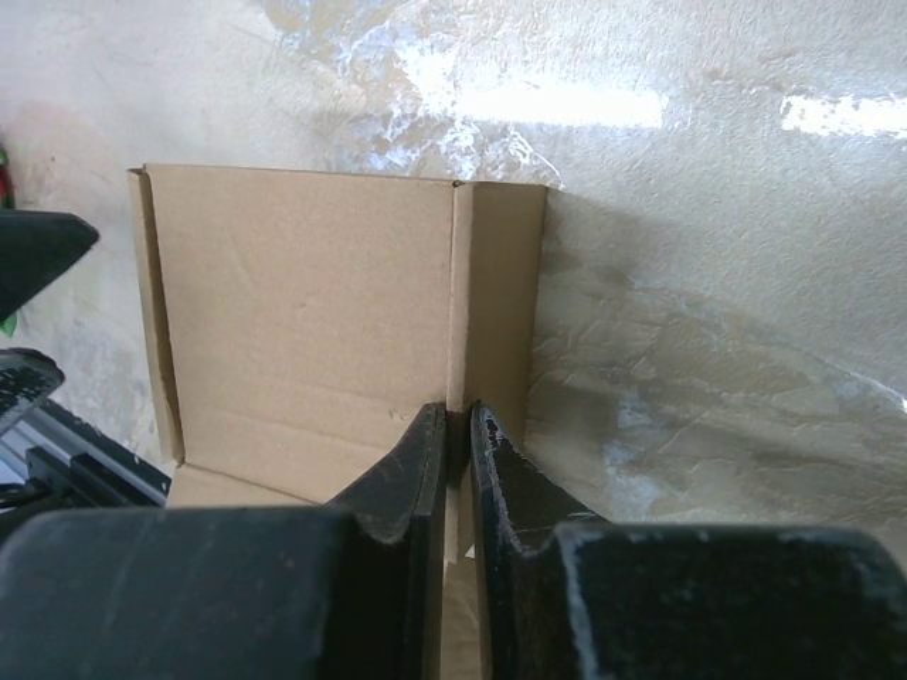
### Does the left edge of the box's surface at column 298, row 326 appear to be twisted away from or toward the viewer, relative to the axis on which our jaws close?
Away from the viewer

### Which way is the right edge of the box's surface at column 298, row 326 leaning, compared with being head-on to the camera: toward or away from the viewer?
Toward the viewer

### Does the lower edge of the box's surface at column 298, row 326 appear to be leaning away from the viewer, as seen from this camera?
Yes

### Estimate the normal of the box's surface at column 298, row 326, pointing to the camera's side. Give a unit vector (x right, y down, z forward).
[-0.40, 0.26, -0.88]

